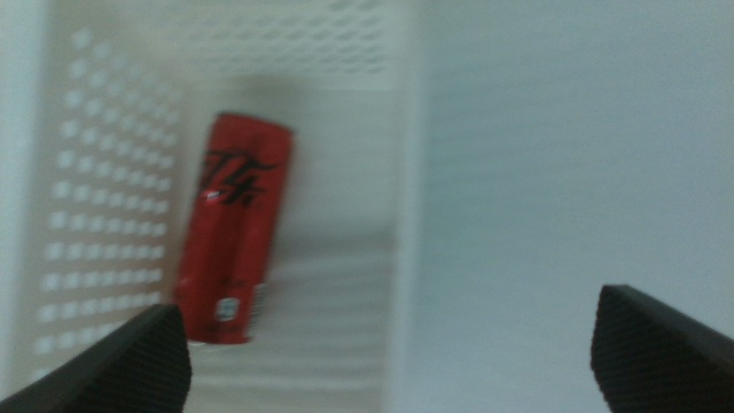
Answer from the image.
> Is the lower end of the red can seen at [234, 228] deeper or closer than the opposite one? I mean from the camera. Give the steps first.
Ends: lower [209, 342]; upper [257, 118]
Axis, upper to lower (right, down, forward): [-0.15, 0.96, -0.23]
Result: closer
